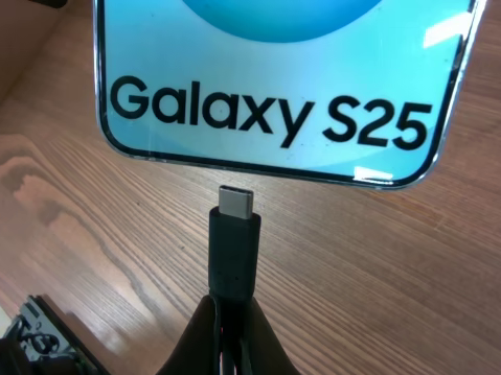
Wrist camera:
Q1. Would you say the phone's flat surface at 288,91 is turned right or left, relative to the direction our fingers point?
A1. Left.

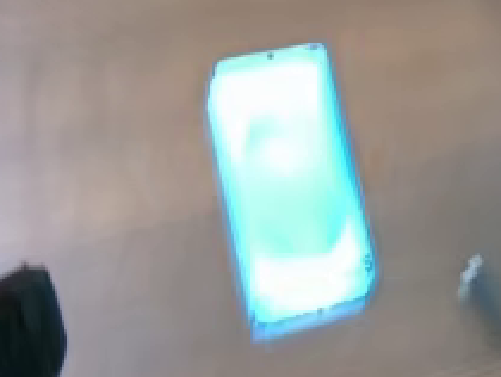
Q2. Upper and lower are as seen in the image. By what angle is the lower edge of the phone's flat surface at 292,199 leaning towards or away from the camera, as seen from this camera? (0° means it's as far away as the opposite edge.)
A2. Towards by 1 degree.

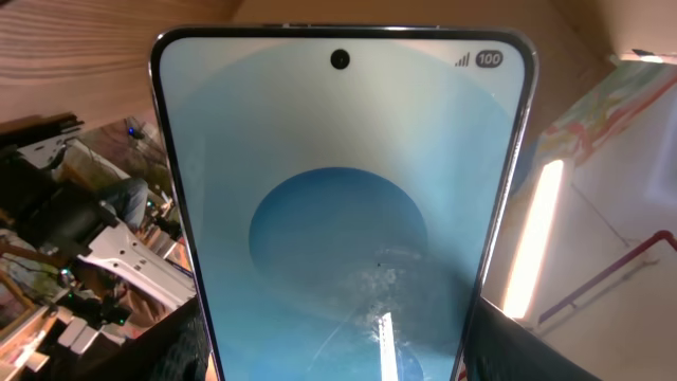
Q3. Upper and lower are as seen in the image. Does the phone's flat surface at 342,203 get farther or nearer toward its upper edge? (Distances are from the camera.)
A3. Nearer.

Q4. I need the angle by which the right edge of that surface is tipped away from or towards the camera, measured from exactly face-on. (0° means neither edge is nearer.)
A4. Towards by 1 degree.

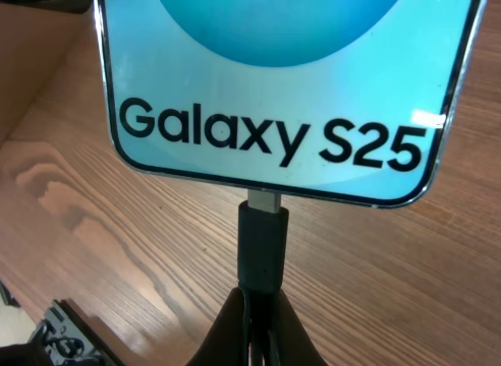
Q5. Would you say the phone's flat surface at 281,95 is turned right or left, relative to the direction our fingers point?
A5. Left.

